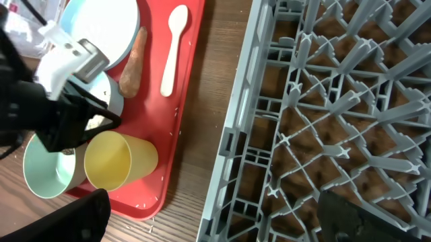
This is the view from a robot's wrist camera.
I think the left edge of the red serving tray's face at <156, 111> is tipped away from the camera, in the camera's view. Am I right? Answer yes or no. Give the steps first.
Normal (right, down, forward): (-0.29, -0.11, -0.95)
Result: Yes.
